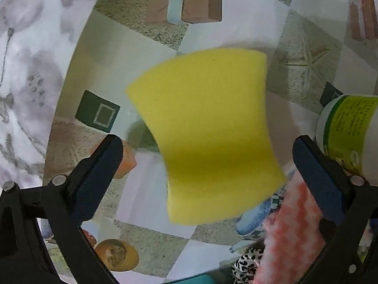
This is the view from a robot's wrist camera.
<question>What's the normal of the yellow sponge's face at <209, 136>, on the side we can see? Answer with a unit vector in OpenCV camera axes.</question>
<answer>[0.14, 0.29, -0.95]</answer>
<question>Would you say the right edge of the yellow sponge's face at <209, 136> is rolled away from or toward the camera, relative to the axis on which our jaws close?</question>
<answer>away</answer>
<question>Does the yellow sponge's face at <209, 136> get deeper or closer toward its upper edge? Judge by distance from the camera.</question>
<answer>closer</answer>
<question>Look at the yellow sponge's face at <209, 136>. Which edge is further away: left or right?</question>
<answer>right</answer>
